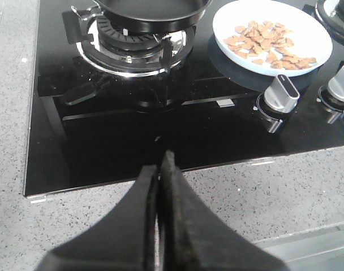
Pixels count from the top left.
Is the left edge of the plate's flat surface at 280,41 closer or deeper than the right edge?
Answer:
closer
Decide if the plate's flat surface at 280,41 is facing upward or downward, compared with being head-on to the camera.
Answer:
up
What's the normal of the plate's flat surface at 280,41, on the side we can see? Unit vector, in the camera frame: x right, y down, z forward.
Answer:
x=0.09, y=-0.56, z=-0.82
